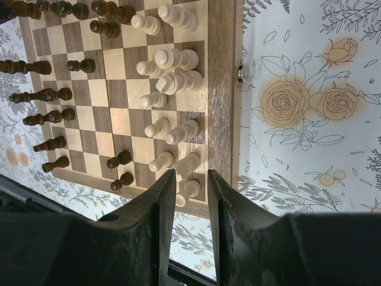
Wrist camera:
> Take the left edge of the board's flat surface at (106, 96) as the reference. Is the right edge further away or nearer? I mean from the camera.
Nearer
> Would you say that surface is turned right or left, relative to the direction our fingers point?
Left
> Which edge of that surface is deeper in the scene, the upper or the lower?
The lower edge
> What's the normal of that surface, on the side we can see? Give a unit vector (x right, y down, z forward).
[-0.45, 0.26, -0.85]
